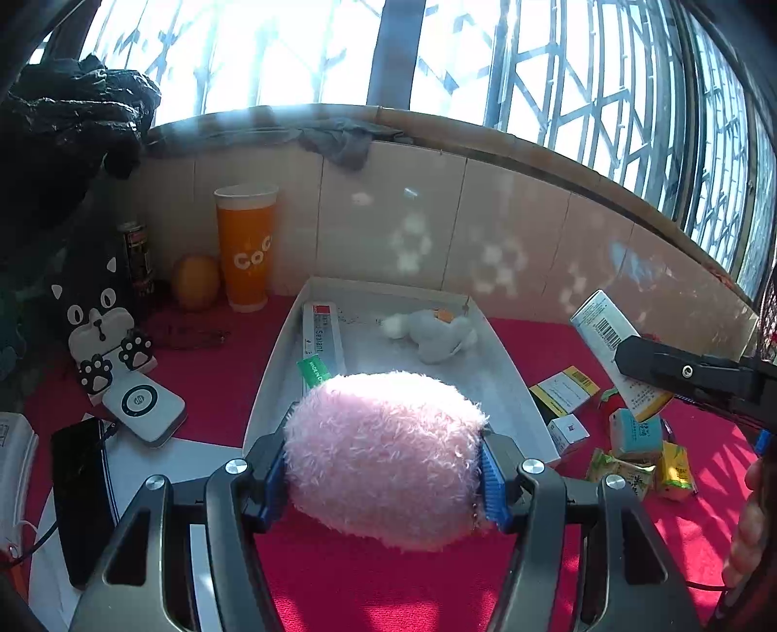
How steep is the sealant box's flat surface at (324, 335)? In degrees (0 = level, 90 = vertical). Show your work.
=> Normal (right, down, forward): [0.16, -0.86, -0.49]
Up: [0.16, -0.85, -0.50]
Result: 1 deg
